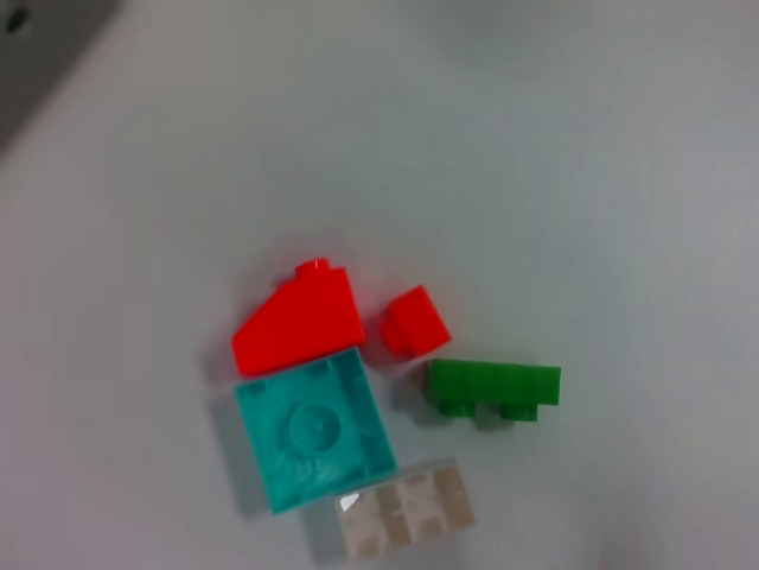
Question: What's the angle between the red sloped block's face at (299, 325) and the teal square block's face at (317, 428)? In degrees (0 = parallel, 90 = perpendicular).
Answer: 3°

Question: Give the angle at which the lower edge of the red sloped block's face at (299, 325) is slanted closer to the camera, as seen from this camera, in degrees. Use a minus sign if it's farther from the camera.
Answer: 6

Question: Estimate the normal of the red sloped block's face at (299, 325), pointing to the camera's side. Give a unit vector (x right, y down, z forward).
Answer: x=0.02, y=-0.16, z=-0.99

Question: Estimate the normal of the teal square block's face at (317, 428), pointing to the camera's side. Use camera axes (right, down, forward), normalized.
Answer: x=0.07, y=-0.15, z=-0.99

